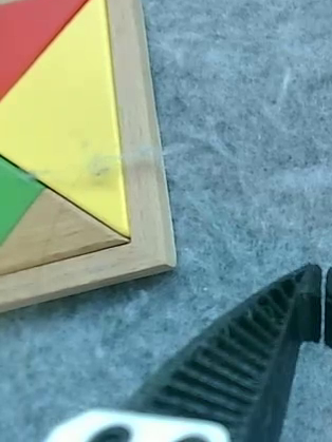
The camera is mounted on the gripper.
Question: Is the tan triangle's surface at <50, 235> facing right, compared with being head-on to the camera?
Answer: No.

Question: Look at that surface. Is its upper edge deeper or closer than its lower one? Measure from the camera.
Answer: Deeper.

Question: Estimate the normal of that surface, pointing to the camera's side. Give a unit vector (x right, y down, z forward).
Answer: (-0.41, -0.21, -0.89)

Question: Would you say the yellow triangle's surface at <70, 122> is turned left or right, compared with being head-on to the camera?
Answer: Left.

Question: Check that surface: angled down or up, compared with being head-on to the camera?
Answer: Up.

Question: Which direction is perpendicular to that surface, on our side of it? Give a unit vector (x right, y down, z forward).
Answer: (-0.38, -0.23, -0.89)

